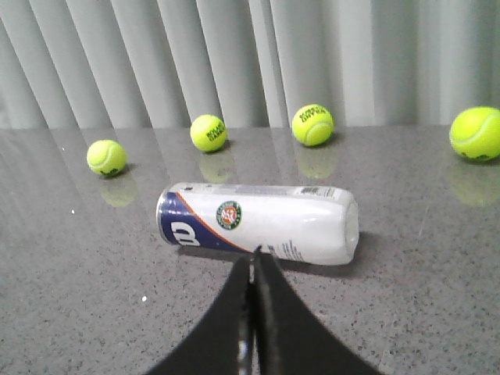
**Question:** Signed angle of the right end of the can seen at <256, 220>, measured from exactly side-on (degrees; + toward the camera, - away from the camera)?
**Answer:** 26

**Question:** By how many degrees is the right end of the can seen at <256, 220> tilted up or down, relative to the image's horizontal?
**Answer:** 6° down

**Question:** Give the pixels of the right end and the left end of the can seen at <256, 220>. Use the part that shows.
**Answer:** <359, 231> and <156, 209>

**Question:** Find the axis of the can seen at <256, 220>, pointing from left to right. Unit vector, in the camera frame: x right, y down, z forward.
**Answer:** x=0.90, y=0.06, z=-0.44

